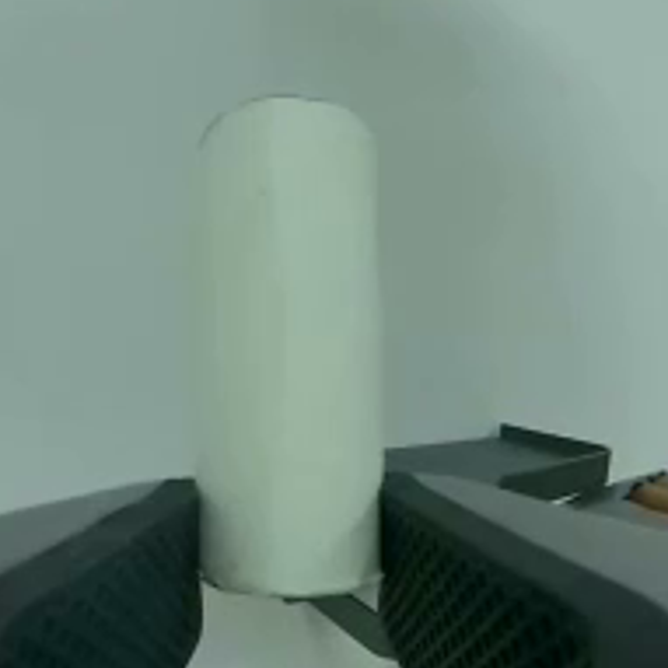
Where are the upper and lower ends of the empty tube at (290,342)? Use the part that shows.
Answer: (288,99) and (294,601)
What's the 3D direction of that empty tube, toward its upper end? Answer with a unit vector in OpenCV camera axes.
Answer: [-0.02, -1.00, 0.02]
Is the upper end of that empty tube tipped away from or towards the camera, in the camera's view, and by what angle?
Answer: 0°
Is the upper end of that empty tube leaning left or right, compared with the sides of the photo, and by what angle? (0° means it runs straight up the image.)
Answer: 1° left
